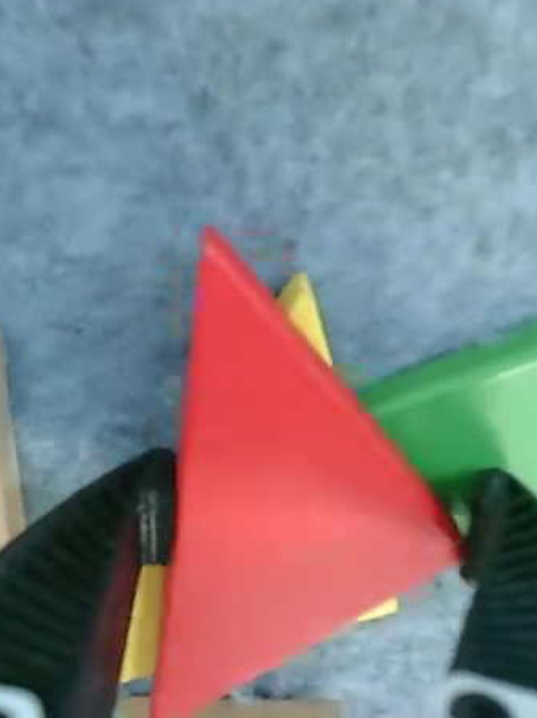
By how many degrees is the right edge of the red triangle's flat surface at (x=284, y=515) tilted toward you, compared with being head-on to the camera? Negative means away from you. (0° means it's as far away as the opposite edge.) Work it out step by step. Normal (right, down, forward): [0.05, 0.44, -0.89]
Result: -5
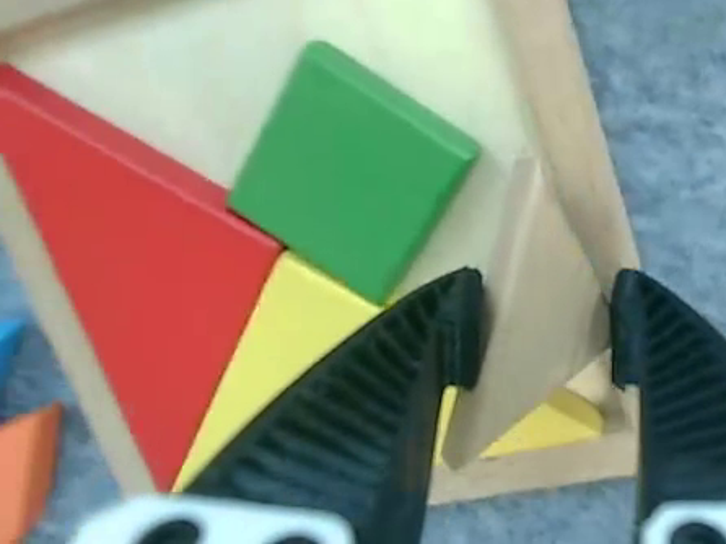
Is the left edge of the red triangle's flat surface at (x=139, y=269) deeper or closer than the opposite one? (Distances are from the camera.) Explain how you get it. Normal (right, down, forward): [-0.37, 0.39, -0.84]
Result: Deeper.
